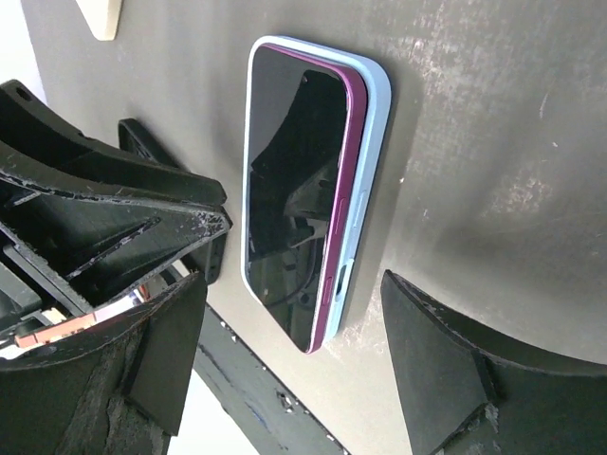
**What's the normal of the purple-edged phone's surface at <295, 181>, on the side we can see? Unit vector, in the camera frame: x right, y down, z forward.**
x=-0.77, y=0.26, z=-0.58

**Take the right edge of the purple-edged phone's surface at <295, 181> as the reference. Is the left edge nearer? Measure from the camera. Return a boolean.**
false

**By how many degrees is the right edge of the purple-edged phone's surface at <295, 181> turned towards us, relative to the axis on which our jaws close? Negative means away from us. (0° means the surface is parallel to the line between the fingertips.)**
51

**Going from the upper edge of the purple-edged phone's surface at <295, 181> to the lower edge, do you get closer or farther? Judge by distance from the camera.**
farther

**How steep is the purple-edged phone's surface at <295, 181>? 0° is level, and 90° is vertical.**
6°

